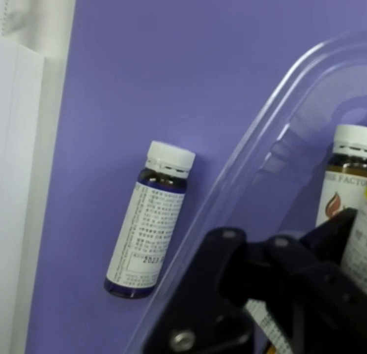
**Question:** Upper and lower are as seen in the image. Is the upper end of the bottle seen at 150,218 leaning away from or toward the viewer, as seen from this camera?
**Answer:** toward

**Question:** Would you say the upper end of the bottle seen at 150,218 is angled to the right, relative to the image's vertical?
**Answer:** yes

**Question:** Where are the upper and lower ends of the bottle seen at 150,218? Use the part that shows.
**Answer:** 173,145 and 125,297

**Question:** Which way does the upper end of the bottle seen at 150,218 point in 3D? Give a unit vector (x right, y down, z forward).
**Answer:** (0.28, -0.96, -0.08)

